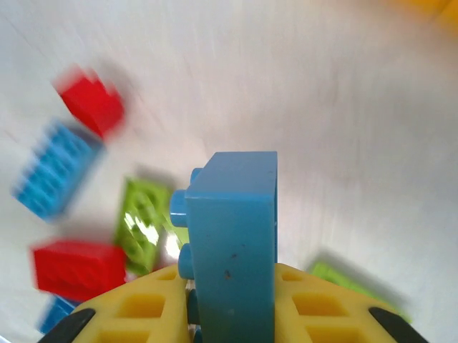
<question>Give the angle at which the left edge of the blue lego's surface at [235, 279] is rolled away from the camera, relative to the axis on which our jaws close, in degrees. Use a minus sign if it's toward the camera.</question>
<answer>9</answer>
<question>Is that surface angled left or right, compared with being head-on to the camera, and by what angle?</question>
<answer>10 degrees left.</answer>
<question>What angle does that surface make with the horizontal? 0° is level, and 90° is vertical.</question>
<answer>14 degrees.</answer>
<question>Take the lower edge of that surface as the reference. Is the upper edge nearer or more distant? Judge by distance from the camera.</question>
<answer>Nearer.</answer>
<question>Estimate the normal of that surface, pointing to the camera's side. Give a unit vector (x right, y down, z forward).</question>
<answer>(-0.16, 0.30, -0.94)</answer>
